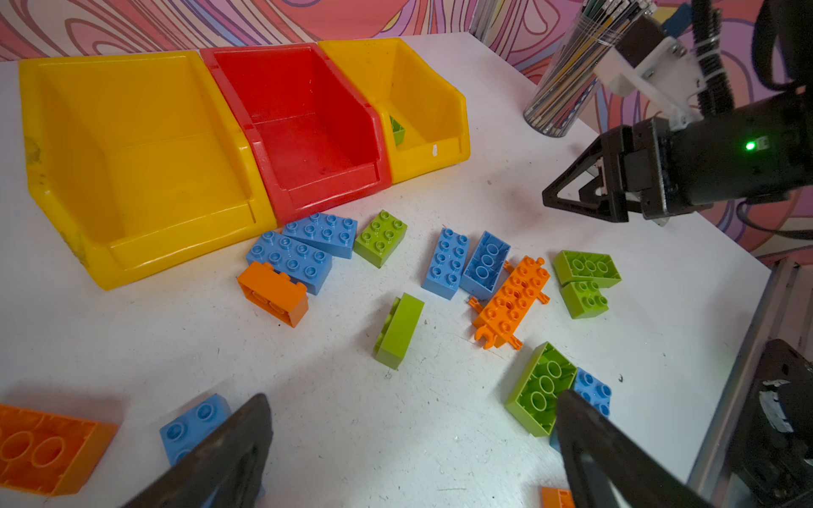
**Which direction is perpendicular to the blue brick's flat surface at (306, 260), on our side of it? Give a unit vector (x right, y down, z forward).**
(0.20, -0.55, -0.81)

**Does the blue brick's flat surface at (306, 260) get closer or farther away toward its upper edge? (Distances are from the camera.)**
farther away

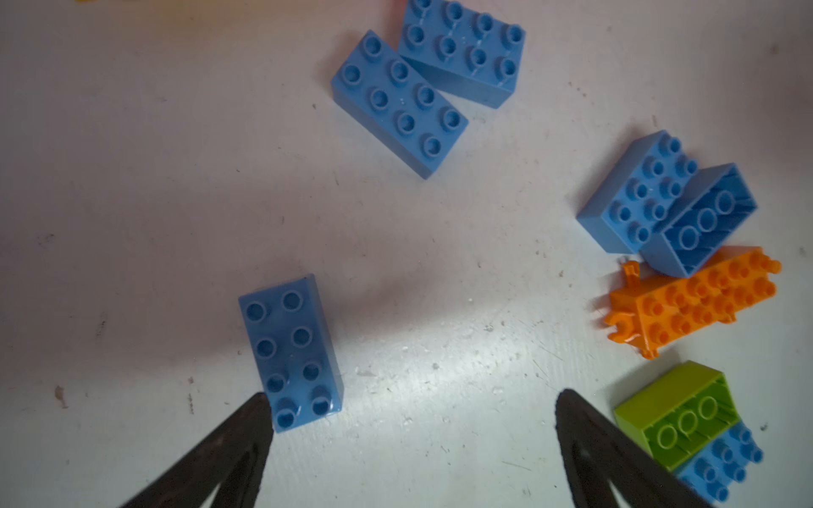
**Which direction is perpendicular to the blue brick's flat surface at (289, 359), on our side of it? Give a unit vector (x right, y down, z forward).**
(0.13, 0.05, -0.99)

